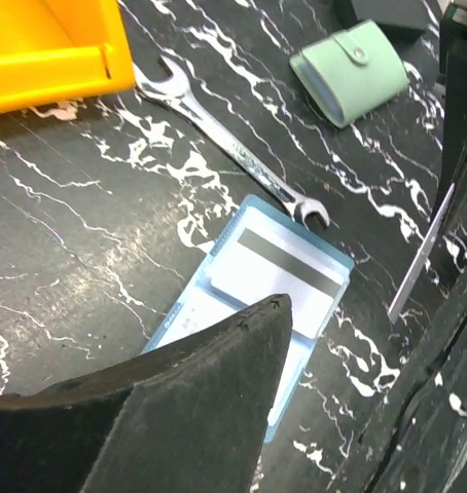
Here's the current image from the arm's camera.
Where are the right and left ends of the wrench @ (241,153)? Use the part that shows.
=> (324,230) and (139,60)
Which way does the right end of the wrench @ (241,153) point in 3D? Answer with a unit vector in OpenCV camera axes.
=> [0.74, 0.67, 0.04]
